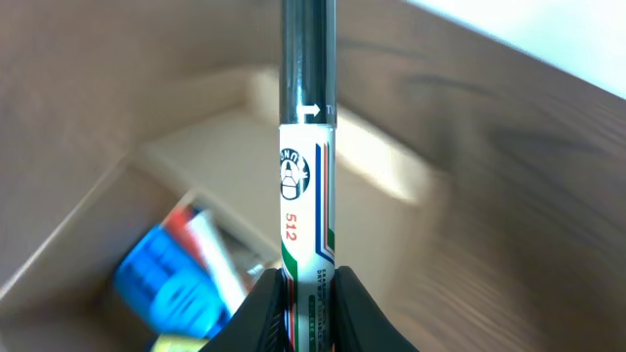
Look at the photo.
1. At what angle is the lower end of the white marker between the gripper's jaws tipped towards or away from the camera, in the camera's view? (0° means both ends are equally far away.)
Away by 4°.
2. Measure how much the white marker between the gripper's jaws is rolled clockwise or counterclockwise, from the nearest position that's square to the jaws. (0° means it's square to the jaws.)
0°.
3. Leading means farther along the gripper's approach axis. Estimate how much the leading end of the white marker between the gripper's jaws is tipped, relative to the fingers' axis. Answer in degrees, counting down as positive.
-68
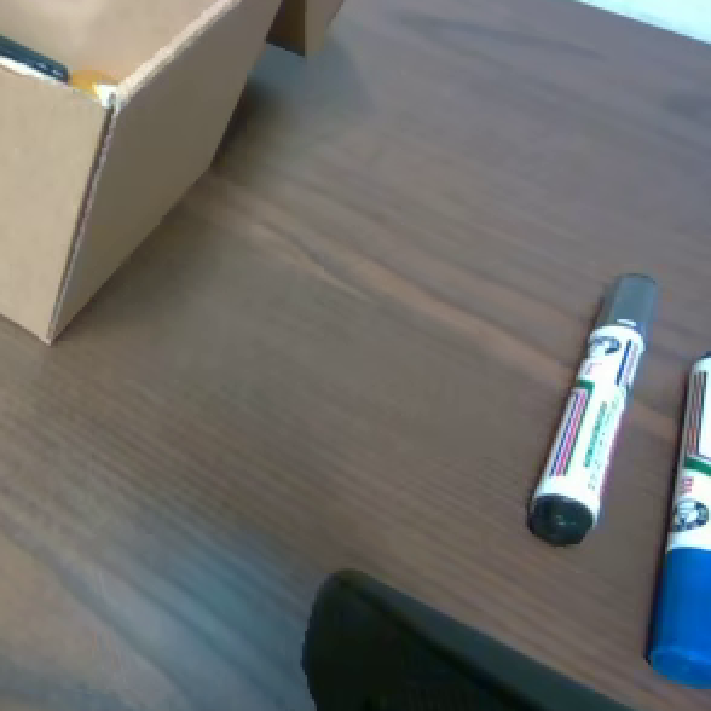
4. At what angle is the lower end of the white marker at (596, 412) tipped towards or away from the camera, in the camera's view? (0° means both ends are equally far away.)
Towards by 51°.
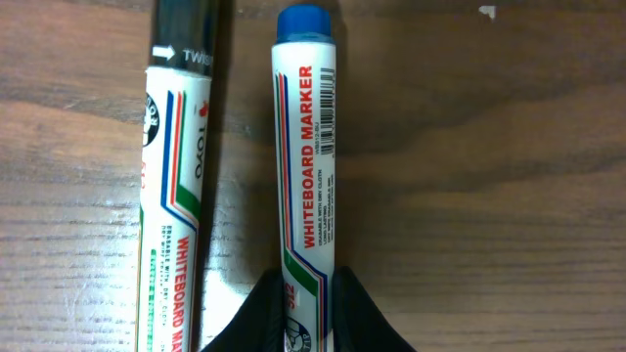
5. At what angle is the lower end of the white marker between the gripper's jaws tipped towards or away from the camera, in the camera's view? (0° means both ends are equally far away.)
Away by 14°.
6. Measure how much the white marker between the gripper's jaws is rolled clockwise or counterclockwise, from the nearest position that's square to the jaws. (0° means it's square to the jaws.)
Counterclockwise by 2°.
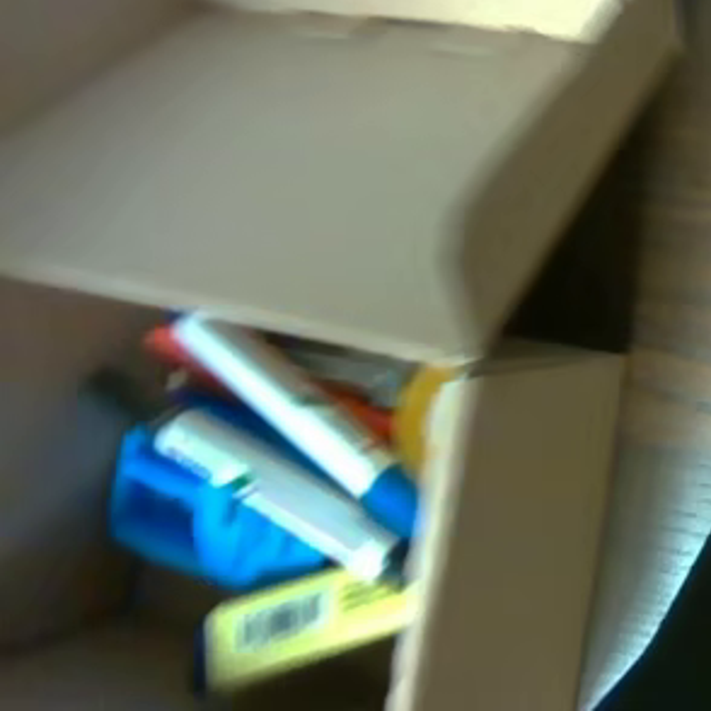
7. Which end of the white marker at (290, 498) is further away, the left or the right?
Left.
